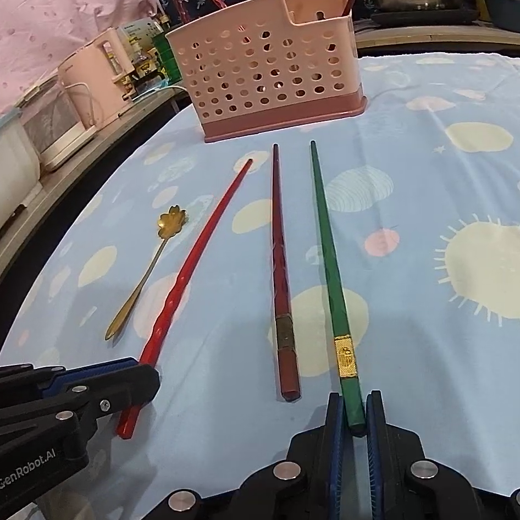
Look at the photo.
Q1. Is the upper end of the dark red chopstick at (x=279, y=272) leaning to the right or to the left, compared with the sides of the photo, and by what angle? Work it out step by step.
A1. Ends: upper (x=275, y=144); lower (x=291, y=401)
Result: 3° left

